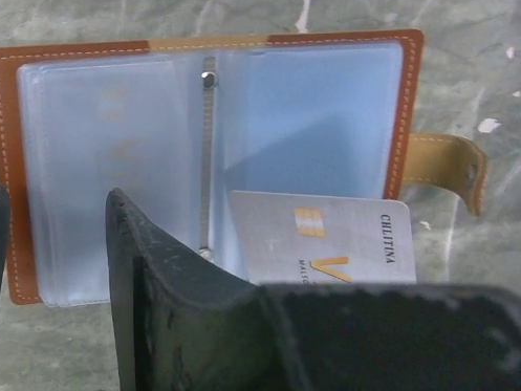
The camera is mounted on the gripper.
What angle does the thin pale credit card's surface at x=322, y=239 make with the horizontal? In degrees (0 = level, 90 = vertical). 41°
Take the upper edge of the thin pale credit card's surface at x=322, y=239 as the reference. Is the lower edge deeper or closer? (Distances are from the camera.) deeper
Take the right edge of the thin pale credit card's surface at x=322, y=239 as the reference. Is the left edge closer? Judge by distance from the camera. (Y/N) N
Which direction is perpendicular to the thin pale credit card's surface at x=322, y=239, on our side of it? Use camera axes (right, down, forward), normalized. x=-0.29, y=0.38, z=-0.88
